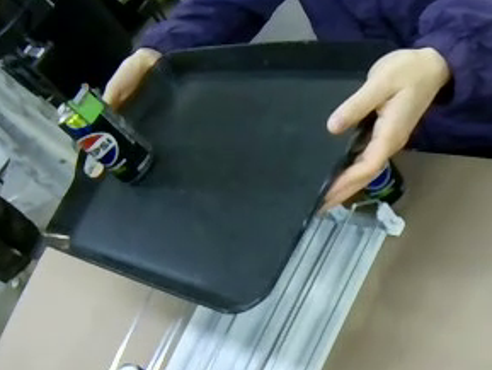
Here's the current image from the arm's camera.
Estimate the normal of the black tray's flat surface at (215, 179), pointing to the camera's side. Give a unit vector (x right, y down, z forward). x=-0.57, y=-0.57, z=-0.59
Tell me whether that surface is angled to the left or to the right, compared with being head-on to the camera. left
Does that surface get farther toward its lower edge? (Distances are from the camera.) nope
